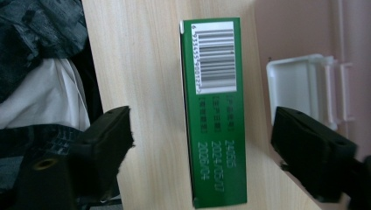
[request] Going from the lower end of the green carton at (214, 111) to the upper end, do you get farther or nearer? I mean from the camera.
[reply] nearer
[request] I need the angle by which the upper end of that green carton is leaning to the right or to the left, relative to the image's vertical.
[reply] 2° to the left
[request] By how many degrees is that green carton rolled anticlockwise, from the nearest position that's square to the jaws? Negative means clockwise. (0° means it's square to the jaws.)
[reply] 3
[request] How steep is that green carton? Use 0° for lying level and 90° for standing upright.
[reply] 2°
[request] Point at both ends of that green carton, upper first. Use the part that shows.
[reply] (211, 17) and (218, 208)
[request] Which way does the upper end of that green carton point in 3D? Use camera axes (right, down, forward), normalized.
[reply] [-0.05, -0.99, -0.09]
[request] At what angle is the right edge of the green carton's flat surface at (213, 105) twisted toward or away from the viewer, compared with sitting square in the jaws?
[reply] 1° away from the viewer
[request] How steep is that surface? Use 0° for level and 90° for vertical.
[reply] 3°
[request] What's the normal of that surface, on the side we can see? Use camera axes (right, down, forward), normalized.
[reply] [0.02, 0.09, -1.00]
